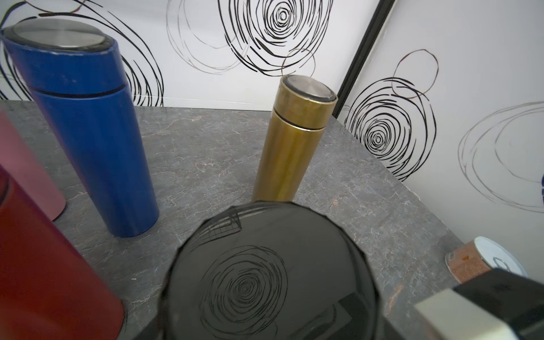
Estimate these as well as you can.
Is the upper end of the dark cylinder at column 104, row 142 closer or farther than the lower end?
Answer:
closer
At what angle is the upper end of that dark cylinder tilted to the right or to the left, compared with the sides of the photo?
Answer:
left by 21°
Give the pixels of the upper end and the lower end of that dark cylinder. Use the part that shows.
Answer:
column 56, row 18 and column 139, row 233
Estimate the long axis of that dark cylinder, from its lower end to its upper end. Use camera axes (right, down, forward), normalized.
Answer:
[0.24, -0.73, -0.64]
